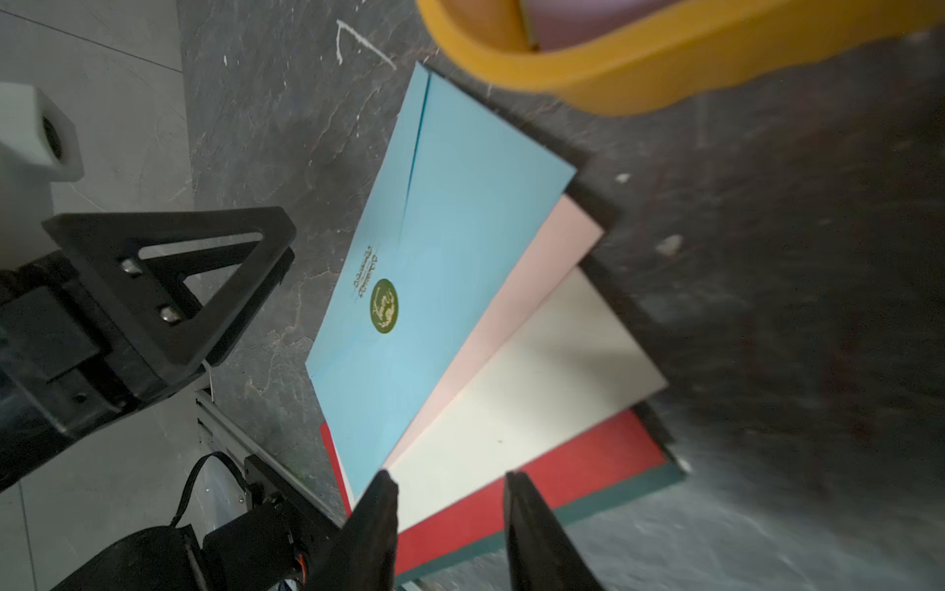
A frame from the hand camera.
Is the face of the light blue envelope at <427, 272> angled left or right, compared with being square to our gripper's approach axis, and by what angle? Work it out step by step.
Normal (right, down, forward): [-0.59, 0.06, -0.81]
Fingers: [-0.04, -0.44, 0.89]
Result: 41° left

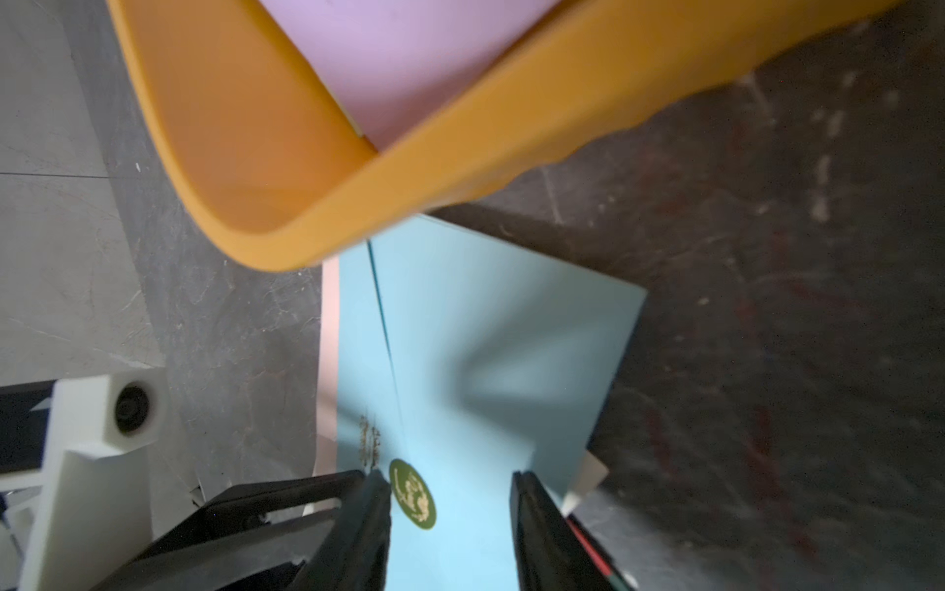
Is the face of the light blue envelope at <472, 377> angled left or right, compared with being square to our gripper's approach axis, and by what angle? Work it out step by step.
Normal (right, down, forward): [-0.55, 0.19, -0.81]
Fingers: [-0.04, -0.44, 0.89]
Result: 37° left

